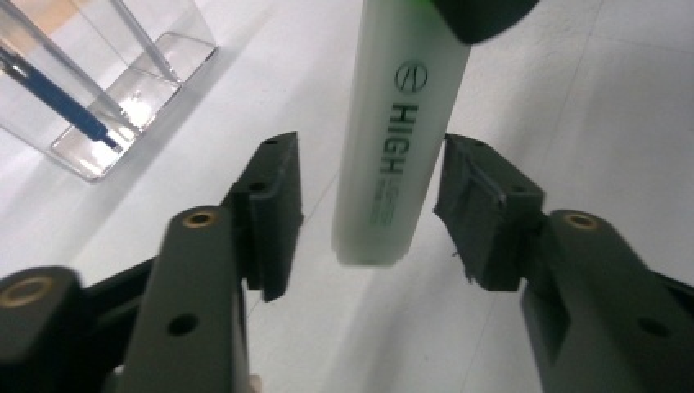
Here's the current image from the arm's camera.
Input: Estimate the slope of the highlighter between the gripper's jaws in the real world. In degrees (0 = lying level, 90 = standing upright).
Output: 59 degrees
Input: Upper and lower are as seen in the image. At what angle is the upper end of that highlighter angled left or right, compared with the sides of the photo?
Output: Right by 12 degrees
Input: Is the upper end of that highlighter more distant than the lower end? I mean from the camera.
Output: No
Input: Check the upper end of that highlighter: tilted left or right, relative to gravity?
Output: Right
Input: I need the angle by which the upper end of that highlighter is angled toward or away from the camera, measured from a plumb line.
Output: Away from the camera by 27 degrees
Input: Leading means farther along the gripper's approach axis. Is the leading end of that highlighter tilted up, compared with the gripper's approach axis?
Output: No
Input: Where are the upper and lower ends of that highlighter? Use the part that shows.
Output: (x=424, y=0) and (x=366, y=267)
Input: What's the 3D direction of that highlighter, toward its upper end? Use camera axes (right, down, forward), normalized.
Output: [0.12, -0.82, -0.57]
